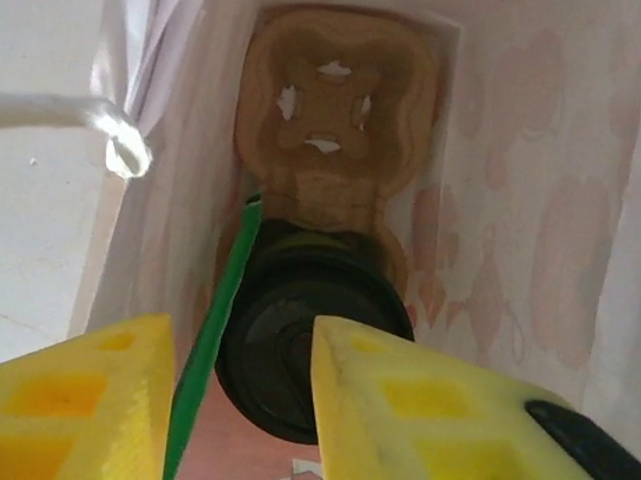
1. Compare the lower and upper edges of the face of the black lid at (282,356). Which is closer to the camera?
Upper
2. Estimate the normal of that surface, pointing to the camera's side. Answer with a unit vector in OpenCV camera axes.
(0.03, 0.19, -0.98)
